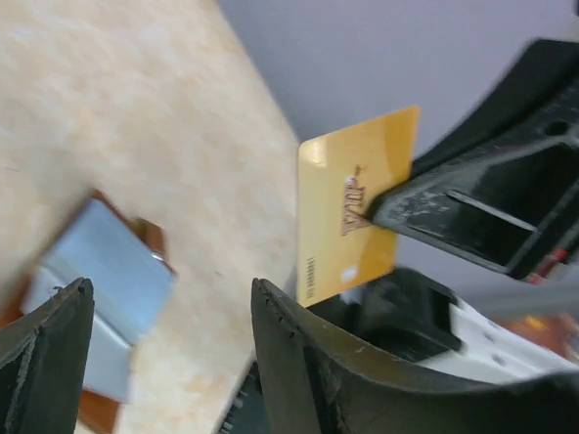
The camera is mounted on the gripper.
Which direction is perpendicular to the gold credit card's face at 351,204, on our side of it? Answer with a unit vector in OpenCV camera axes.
x=0.51, y=0.48, z=-0.72

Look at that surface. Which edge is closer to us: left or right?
the left edge

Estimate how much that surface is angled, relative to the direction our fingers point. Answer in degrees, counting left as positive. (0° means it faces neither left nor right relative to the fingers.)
-18

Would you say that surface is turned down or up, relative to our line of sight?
down

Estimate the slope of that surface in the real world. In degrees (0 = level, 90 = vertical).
50 degrees

